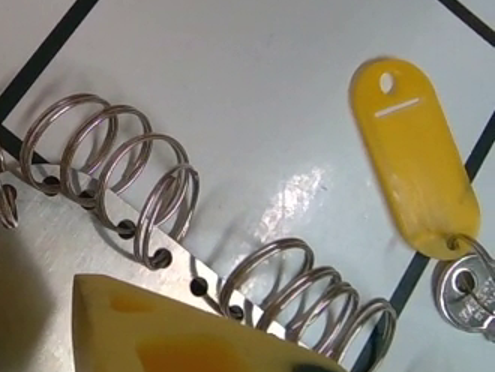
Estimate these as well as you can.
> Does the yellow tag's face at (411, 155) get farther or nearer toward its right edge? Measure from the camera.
farther
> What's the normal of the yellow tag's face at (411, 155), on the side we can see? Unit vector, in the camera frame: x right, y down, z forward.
[0.49, -0.02, -0.87]
